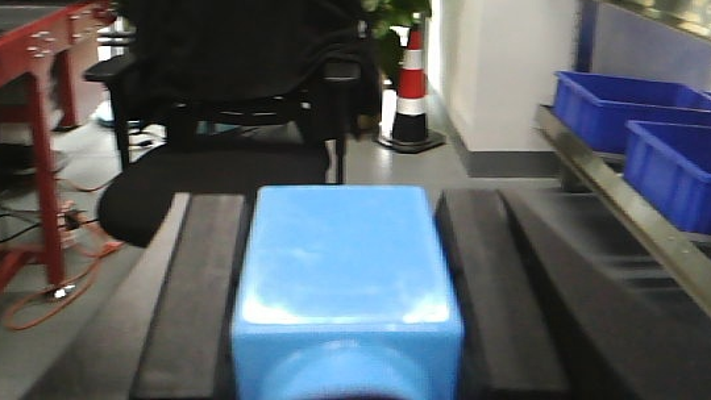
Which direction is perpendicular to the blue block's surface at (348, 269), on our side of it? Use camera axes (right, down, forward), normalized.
x=0.05, y=-0.84, z=-0.54
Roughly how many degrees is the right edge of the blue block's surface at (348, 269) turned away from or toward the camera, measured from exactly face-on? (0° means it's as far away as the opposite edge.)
5° away from the camera.
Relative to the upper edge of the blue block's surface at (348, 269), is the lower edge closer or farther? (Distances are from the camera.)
Closer.
